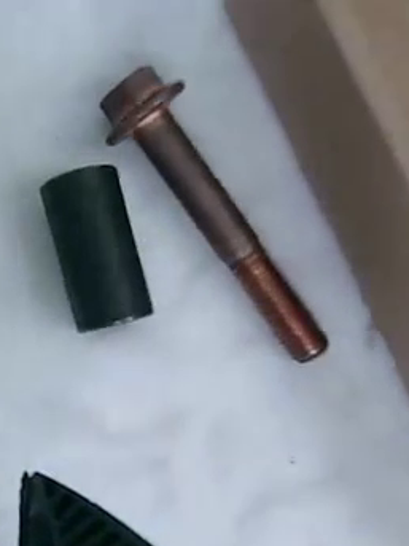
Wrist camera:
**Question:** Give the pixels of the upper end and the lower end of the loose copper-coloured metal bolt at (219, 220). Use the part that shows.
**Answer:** (121, 81) and (317, 356)

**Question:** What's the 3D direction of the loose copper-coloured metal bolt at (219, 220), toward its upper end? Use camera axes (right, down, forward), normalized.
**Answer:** (-0.58, -0.81, -0.09)

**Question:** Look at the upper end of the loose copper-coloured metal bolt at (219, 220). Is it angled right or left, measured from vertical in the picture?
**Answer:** left

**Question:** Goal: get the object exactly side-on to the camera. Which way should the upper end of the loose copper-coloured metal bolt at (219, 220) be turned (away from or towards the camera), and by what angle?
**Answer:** turn it 2 degrees away from the camera

